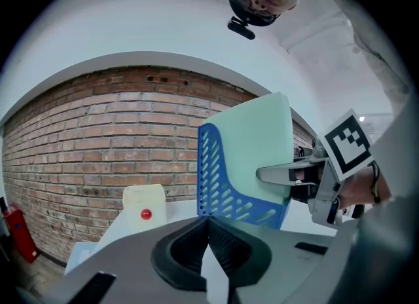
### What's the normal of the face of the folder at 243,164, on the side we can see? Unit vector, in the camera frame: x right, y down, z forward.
(-0.72, -0.10, -0.68)

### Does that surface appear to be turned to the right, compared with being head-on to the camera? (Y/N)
N

